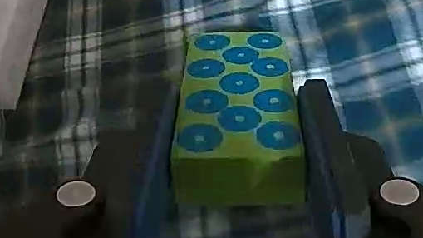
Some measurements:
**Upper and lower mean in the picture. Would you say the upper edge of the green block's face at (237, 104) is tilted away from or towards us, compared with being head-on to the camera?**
Away from us

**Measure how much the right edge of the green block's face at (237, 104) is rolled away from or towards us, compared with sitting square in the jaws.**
Towards us by 3 degrees

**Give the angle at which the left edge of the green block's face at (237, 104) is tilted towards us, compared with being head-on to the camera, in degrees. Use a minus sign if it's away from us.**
-4

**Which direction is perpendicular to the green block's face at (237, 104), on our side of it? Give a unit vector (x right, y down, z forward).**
x=-0.08, y=-0.65, z=-0.76

